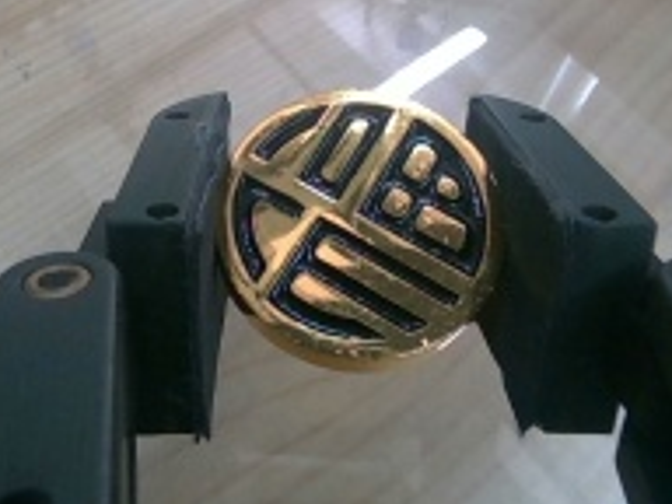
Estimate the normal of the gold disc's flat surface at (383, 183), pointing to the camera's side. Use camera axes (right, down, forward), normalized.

x=0.01, y=-0.39, z=-0.92

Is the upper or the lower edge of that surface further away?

The upper edge

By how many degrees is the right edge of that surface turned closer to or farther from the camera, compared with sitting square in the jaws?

Closer to the camera by 3°

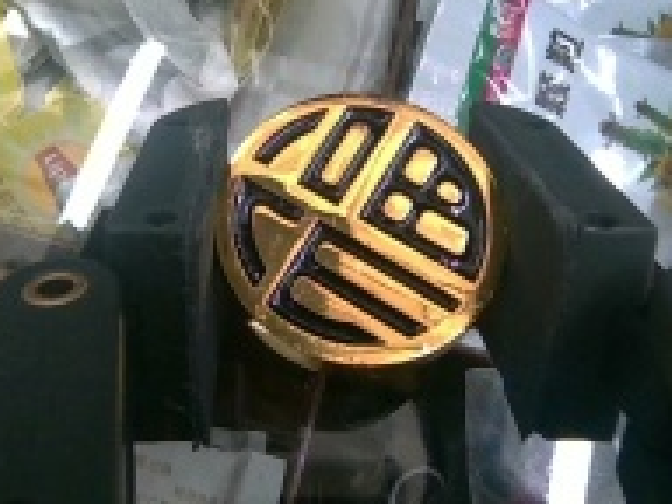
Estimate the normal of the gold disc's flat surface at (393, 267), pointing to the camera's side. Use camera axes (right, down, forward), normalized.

x=0.02, y=-0.28, z=-0.96

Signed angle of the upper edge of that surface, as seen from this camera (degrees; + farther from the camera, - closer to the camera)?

15

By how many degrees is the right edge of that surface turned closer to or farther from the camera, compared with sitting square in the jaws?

Closer to the camera by 3°

